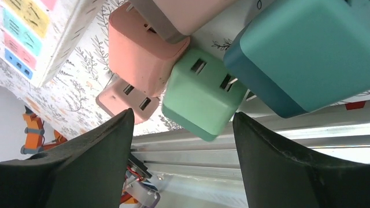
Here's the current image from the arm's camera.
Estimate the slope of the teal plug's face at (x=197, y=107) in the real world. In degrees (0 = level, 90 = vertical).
13 degrees

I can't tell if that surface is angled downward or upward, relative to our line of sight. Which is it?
down

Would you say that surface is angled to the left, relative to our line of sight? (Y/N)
Y

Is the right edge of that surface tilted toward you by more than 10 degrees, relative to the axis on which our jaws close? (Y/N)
Y

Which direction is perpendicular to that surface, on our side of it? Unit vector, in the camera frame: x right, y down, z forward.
(-0.43, 0.59, -0.69)

